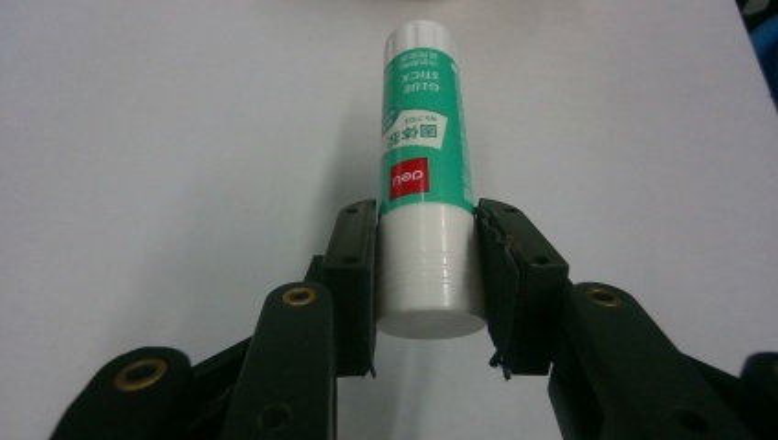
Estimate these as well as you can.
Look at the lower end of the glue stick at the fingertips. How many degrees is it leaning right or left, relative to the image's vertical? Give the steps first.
Ends: lower (x=427, y=338); upper (x=419, y=21)
Result: Right by 1 deg
